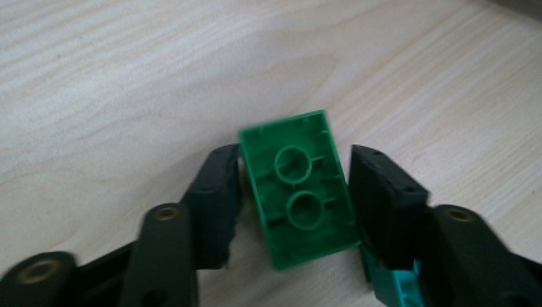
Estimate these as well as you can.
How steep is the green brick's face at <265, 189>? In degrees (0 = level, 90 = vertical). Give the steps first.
Normal (right, down, forward): [0.03, -0.18, -0.98]
Up: [0.15, -0.13, -0.98]
Result: 7°
